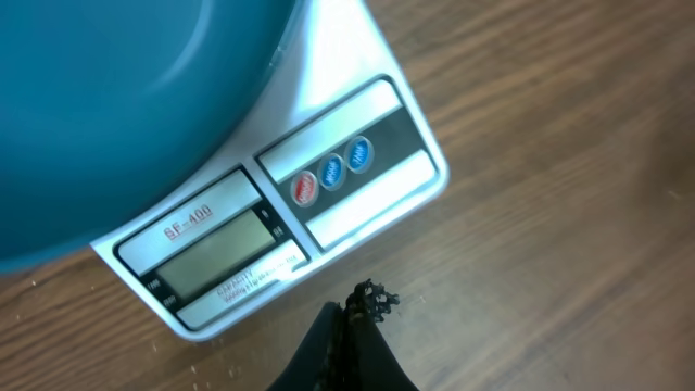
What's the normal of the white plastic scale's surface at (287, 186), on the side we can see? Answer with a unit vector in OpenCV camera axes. [0.17, 0.27, -0.95]
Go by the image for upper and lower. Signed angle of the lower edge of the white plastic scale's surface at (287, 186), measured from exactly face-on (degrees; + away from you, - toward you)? 14
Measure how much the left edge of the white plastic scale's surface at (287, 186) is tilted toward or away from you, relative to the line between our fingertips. 10° toward me
